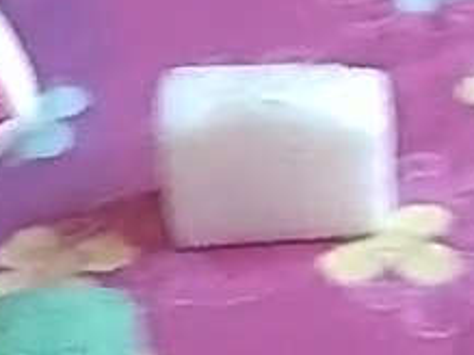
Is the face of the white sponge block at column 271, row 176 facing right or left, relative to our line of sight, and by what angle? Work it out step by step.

Normal (right, down, forward): x=0.00, y=0.49, z=-0.87
Result: 1° right.

